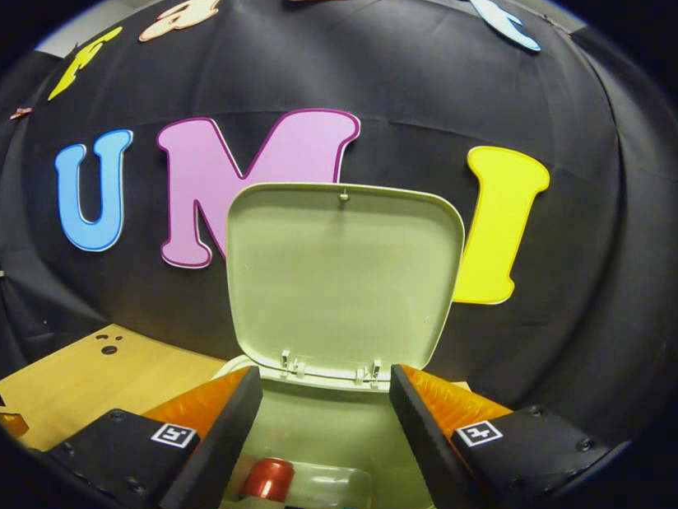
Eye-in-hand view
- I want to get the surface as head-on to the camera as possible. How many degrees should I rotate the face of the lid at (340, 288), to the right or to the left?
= turn it 5 deg right
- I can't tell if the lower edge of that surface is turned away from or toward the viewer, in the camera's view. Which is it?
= away
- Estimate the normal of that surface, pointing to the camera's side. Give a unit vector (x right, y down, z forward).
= [-0.09, 0.24, -0.97]
